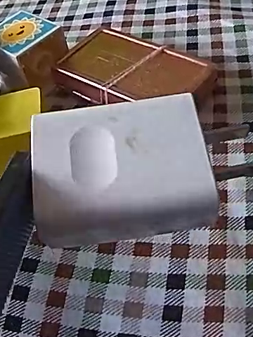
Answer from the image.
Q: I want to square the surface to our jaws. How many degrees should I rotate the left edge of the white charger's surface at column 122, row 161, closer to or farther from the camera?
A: turn it closer to the camera by 2°
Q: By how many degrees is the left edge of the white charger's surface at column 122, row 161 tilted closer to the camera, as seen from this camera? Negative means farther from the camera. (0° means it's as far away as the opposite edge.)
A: -5
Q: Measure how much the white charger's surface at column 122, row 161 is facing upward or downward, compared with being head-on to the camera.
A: up by 26°
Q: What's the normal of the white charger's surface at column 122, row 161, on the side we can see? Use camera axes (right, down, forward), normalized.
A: x=-0.07, y=-0.42, z=-0.90
